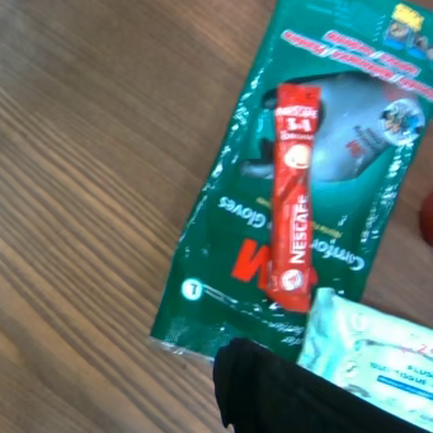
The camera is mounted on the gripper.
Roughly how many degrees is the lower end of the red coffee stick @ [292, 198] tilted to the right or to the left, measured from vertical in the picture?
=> to the left by 1 deg
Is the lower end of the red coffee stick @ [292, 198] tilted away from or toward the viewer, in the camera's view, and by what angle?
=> toward the viewer by 8 deg
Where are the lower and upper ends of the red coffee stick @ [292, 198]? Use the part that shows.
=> [289, 310] and [294, 83]
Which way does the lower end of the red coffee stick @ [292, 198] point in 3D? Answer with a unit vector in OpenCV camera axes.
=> [-0.03, 1.00, -0.09]
